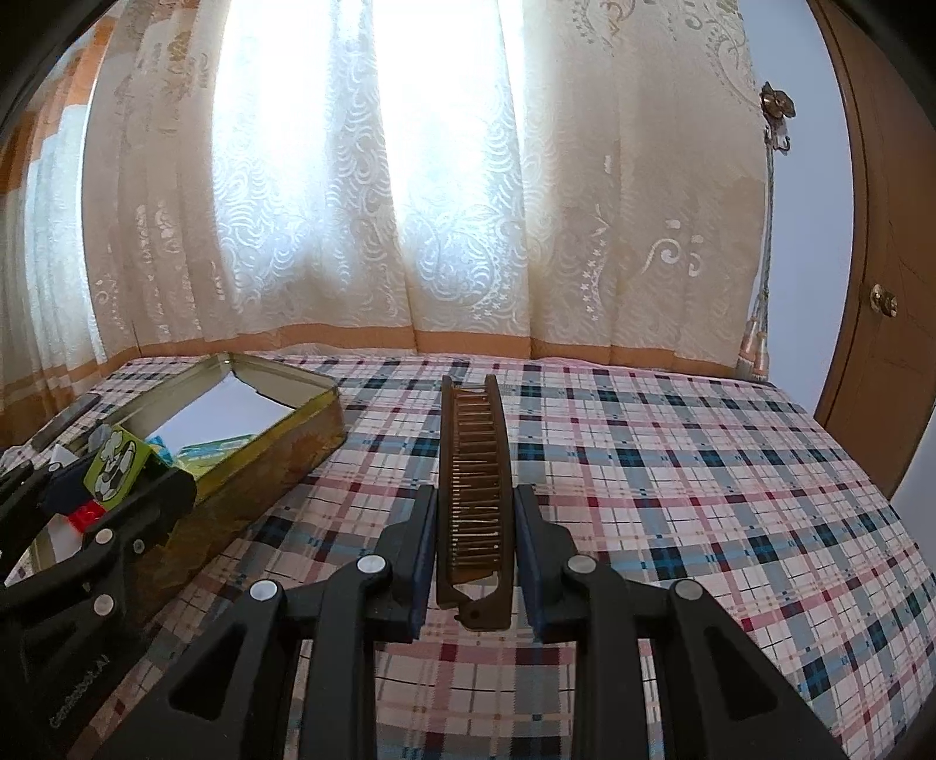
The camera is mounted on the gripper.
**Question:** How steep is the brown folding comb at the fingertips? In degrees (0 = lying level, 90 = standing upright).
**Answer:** 21 degrees

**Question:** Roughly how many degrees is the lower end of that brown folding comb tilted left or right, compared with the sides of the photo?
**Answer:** 0 degrees

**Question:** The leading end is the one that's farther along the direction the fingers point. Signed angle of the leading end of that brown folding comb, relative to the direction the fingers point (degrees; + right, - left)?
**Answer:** 1

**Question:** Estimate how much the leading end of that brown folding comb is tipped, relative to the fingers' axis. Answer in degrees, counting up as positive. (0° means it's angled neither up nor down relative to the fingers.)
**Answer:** 35

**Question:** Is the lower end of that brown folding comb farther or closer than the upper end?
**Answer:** closer

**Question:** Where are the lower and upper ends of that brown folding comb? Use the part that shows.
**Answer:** <472, 632> and <474, 374>

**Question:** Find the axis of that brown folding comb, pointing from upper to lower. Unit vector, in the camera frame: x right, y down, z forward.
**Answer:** (-0.02, 0.72, -0.69)

